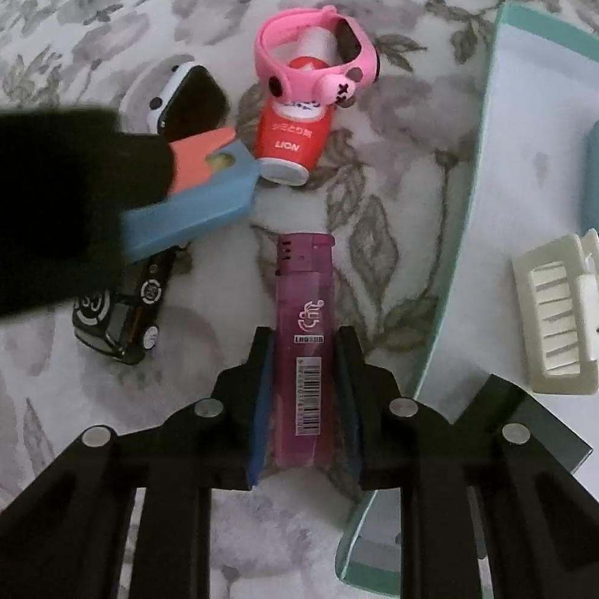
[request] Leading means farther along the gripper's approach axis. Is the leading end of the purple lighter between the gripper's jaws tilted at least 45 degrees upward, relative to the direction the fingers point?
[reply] yes
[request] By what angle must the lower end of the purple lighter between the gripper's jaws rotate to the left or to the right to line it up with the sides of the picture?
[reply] turn it right by 1 degree
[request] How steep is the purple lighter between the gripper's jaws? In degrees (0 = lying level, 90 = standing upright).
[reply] 3 degrees
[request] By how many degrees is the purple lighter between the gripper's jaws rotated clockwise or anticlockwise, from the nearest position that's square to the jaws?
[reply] clockwise by 1 degree
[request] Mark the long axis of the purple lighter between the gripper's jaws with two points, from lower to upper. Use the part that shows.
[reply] [302, 467] and [305, 233]
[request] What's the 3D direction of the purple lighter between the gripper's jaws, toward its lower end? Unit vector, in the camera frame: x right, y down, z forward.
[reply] (-0.01, 0.99, -0.14)
